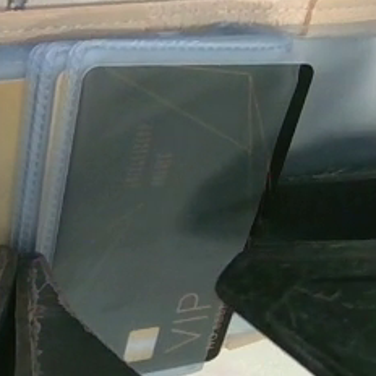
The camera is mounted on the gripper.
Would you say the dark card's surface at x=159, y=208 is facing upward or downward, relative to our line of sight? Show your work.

Normal (right, down, forward): [0.53, 0.44, -0.72]
Result: down

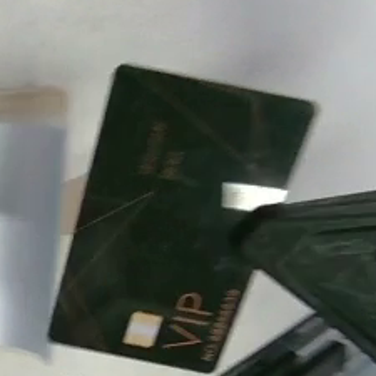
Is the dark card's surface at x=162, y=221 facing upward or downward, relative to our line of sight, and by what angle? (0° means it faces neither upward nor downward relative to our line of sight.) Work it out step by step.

Normal (right, down, forward): [0.16, 0.26, -0.95]
Result: 18° down

